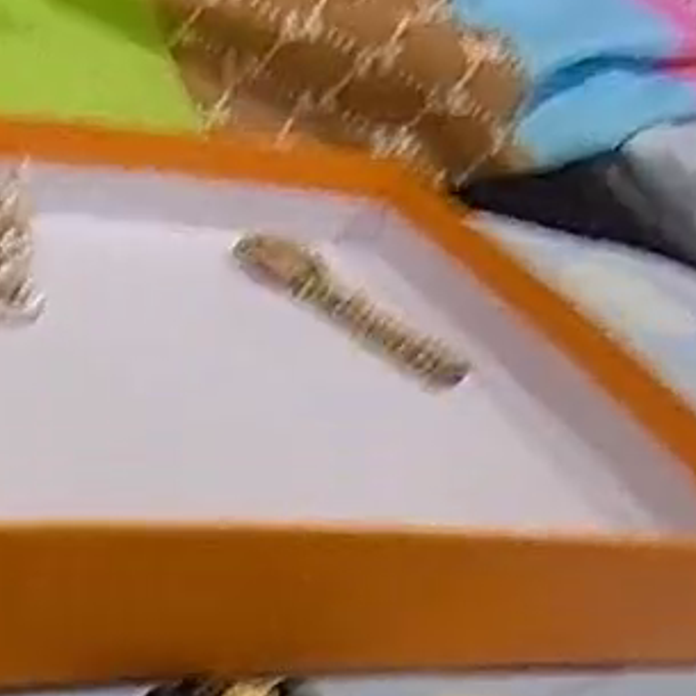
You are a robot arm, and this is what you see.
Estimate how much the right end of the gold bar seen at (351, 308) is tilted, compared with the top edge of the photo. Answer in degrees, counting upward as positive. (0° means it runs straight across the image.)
-34
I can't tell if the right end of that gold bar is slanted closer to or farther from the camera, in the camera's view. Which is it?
Closer to the camera
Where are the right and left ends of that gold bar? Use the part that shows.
(461, 384) and (238, 235)
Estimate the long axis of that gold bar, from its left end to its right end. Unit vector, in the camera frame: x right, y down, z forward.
(0.72, 0.49, -0.49)
